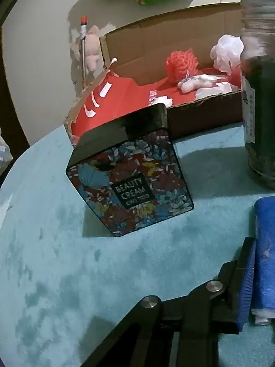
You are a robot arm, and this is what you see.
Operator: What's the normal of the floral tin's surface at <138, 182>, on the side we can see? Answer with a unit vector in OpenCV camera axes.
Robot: (0.00, 0.63, -0.78)
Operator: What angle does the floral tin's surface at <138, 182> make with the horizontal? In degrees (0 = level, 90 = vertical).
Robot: 89 degrees.
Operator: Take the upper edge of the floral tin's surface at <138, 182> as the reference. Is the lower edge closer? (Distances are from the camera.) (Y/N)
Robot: N
